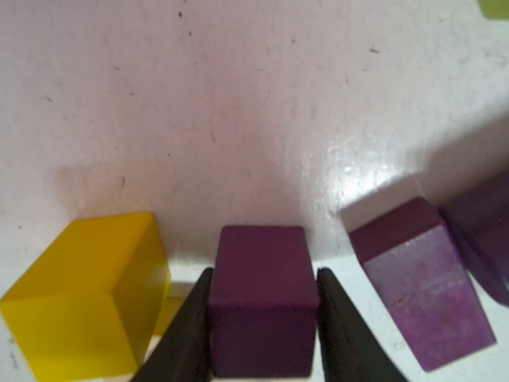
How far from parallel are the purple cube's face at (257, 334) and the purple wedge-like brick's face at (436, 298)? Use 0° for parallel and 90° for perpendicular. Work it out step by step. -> Normal (right, down, forward): x=-0.01, y=0.46, z=-0.89
Other normal: x=-0.03, y=0.52, z=-0.85
Result: 5 deg
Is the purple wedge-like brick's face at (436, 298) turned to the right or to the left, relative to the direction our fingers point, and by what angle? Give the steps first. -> Normal (right, down, forward): x=-0.03, y=0.52, z=-0.85
Fingers: x=0.03, y=-0.63, z=0.78
Result: 0 deg
